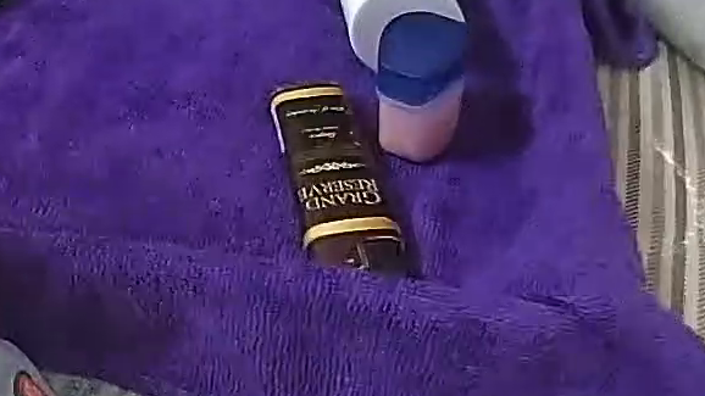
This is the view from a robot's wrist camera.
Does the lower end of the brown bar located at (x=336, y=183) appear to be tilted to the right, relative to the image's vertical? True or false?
True
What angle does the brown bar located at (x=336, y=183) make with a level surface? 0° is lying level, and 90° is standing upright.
0°
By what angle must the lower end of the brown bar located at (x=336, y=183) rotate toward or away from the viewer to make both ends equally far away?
Turn it 48° away from the viewer
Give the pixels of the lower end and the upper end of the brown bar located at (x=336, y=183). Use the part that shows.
(x=369, y=287) and (x=301, y=81)
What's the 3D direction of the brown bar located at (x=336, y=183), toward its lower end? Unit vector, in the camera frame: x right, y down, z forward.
x=0.22, y=0.67, z=-0.71
